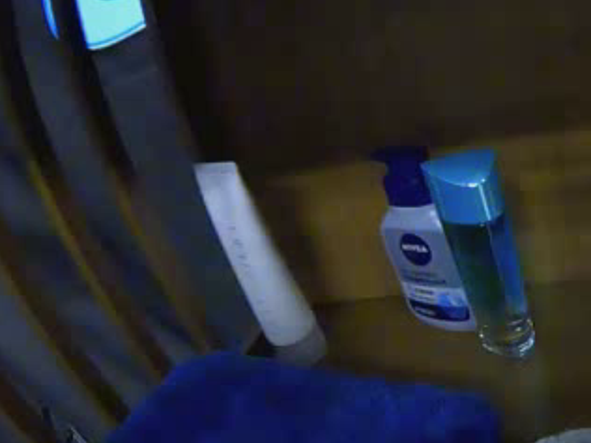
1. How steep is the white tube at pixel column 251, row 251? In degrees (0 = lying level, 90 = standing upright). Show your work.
Ends: lower column 300, row 342; upper column 209, row 158
Axis, upper to lower (right, down, forward): [0.37, 0.88, 0.28]
Up: [-0.38, -0.86, -0.34]
Result: 87 degrees
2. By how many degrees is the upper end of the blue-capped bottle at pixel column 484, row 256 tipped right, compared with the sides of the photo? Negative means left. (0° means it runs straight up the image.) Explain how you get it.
Ends: upper column 454, row 154; lower column 516, row 357
Result: -17
